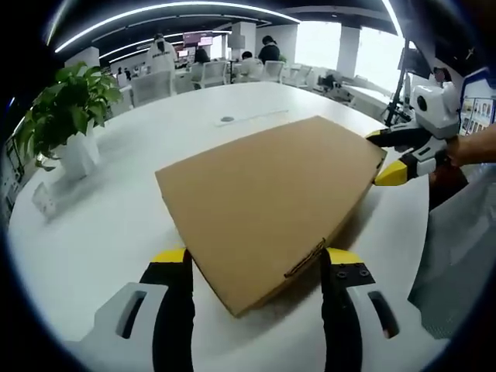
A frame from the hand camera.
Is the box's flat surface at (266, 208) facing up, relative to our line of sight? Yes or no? Yes.
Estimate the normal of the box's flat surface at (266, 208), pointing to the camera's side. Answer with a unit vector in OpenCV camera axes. (0.01, -0.70, -0.72)
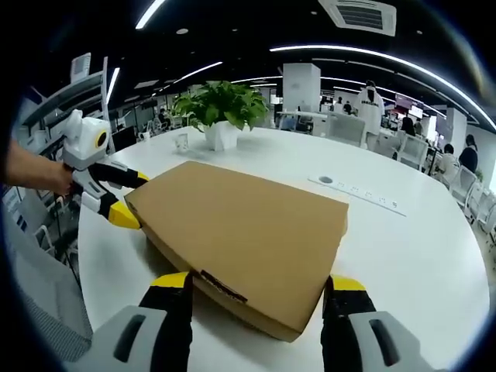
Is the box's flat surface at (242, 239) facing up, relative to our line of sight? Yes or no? Yes.
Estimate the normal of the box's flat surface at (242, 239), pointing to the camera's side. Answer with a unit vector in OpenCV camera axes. (-0.08, -0.86, -0.50)
